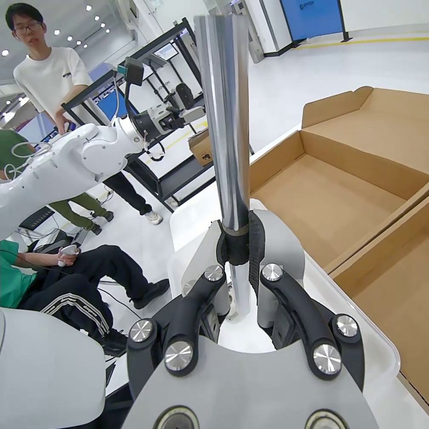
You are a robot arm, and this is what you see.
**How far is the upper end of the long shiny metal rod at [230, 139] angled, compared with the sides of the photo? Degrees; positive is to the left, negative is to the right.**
4

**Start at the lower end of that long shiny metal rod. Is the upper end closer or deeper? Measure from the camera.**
Closer.

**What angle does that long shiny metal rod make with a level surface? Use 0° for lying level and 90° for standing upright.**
62°.

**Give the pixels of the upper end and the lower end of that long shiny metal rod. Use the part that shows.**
[221, 13] and [237, 234]

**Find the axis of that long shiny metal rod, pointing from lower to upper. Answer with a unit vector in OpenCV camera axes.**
x=-0.12, y=-0.78, z=-0.61

